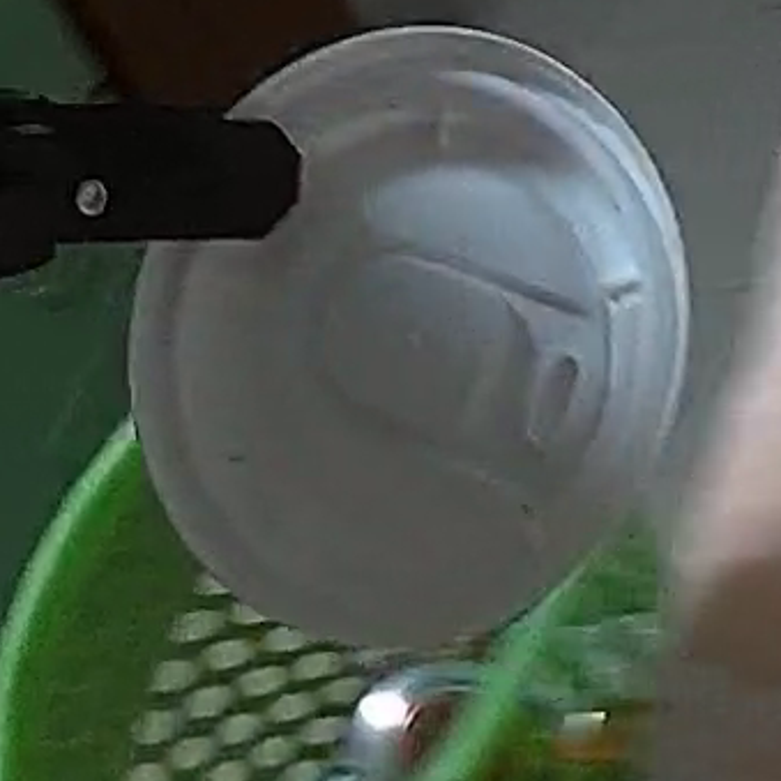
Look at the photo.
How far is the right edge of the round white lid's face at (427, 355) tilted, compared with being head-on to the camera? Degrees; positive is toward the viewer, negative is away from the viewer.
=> 14
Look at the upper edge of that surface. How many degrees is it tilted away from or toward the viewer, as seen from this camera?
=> 2 degrees toward the viewer
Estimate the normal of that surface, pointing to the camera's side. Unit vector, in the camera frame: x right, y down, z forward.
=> [-0.26, 0.06, -0.96]
